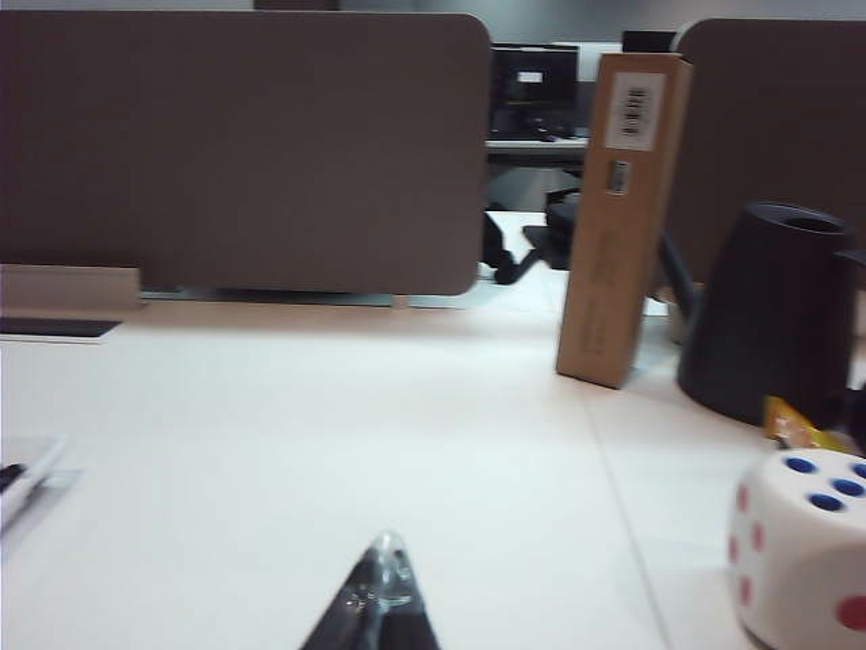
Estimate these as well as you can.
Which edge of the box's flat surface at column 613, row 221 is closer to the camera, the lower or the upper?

upper

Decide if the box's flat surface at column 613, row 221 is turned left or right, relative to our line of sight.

left

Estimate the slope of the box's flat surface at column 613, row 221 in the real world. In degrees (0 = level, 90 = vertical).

89 degrees

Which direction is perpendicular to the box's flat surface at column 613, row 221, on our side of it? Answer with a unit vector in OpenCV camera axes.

[-0.51, 0.29, -0.81]

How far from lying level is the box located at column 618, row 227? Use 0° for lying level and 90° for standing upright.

88 degrees

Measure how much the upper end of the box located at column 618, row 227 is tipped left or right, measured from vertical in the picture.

right by 9 degrees

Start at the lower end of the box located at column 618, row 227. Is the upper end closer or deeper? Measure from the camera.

closer

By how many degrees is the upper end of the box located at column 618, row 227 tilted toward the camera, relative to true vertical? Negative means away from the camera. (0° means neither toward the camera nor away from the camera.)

0

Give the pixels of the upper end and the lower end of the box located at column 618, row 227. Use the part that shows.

column 646, row 53 and column 593, row 383

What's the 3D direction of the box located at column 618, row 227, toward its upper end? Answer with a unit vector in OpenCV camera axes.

[0.04, -0.93, -0.37]

